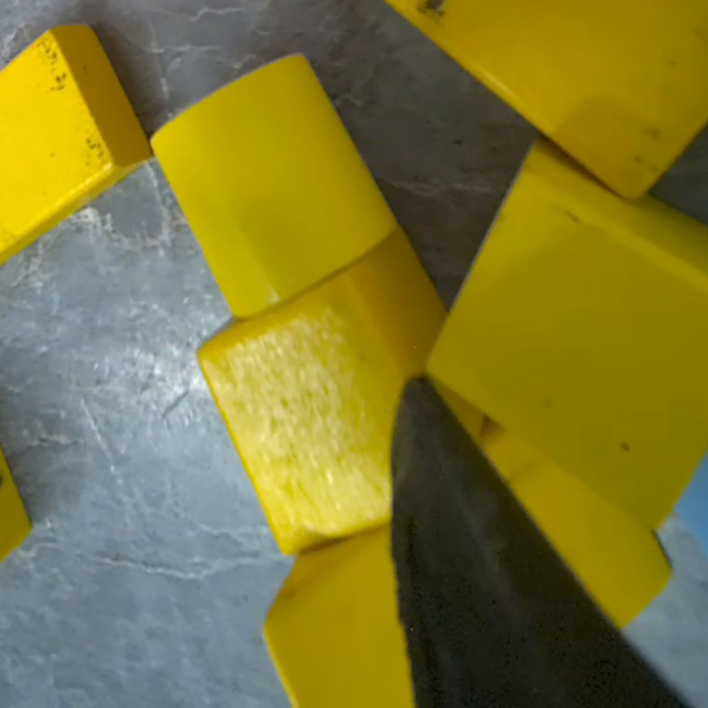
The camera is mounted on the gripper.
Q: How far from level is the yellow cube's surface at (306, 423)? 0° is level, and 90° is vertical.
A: 3 degrees
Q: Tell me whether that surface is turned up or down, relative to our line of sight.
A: Down
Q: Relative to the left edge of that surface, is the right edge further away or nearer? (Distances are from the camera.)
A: Nearer
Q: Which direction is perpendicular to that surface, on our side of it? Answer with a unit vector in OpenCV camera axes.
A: [-0.26, 0.34, -0.90]
